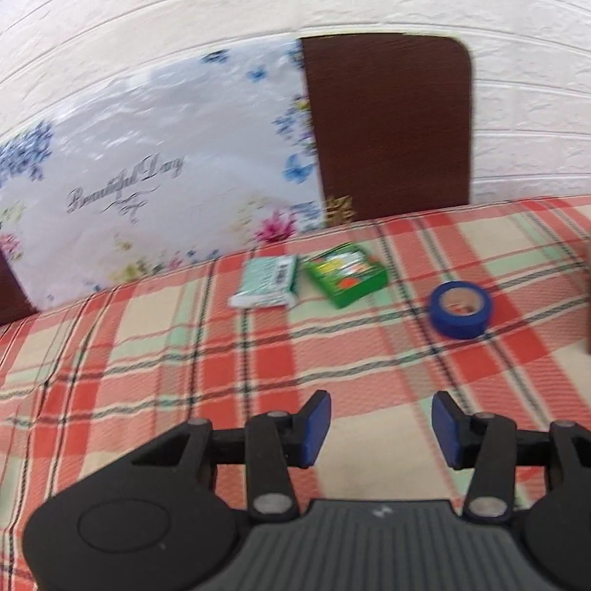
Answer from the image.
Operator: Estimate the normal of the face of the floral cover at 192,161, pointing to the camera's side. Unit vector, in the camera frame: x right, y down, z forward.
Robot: x=0.11, y=0.55, z=-0.83
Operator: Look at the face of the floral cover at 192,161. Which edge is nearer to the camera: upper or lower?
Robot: The upper edge
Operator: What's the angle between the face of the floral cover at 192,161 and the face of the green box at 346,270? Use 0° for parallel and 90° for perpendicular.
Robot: 82 deg
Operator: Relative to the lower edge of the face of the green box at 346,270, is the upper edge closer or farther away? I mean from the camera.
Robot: Farther away
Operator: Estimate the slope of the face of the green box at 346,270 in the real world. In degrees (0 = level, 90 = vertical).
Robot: 3 deg
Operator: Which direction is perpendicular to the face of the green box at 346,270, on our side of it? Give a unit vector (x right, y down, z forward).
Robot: x=-0.18, y=-0.73, z=-0.66
